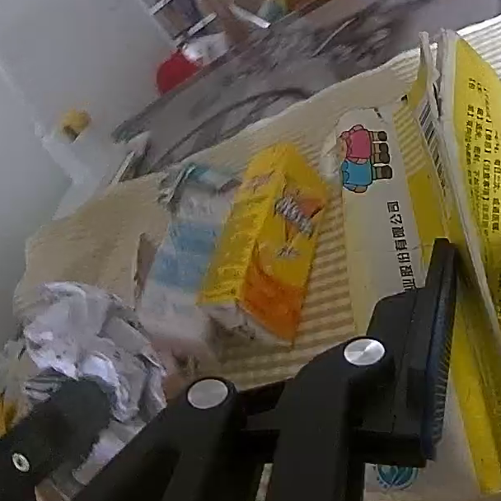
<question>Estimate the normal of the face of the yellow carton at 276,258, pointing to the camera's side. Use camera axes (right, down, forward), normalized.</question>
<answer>(0.70, -0.18, -0.70)</answer>
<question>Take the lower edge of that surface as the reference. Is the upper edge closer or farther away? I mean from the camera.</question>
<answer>farther away</answer>
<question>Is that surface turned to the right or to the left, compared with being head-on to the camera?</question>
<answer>to the right</answer>
